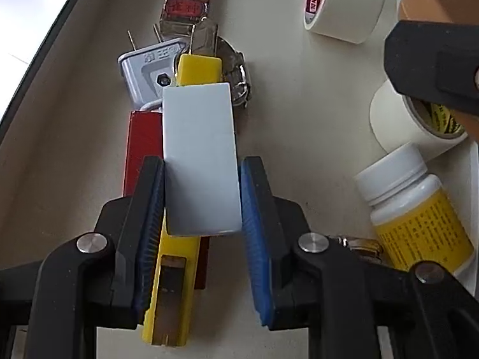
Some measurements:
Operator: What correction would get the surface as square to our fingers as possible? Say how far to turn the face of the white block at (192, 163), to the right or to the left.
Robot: Turn it to the right by 1 deg.
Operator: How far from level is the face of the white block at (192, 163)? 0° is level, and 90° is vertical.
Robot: 11 deg.
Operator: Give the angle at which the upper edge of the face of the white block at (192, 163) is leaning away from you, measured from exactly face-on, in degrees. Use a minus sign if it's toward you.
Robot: 9
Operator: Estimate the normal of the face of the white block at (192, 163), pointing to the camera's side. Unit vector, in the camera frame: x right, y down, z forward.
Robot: [0.09, -0.11, -0.99]
